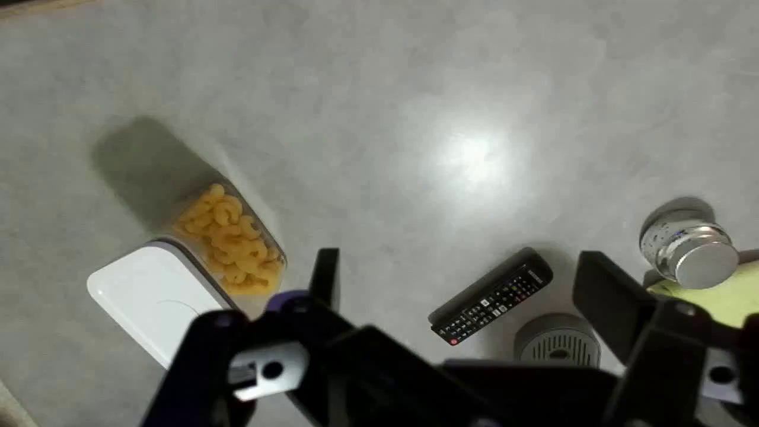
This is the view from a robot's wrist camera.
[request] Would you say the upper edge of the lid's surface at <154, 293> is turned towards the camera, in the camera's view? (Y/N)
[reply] Y
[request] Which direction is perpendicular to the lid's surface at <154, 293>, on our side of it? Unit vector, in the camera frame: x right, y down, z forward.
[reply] (-0.05, 0.49, -0.87)
